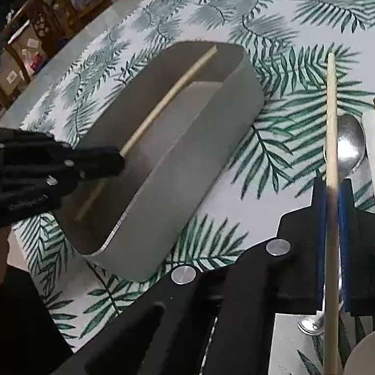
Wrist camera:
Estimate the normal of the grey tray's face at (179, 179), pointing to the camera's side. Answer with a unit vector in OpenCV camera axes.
[0.63, 0.33, -0.70]
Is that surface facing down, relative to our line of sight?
Yes.
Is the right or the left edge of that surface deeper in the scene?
Right.
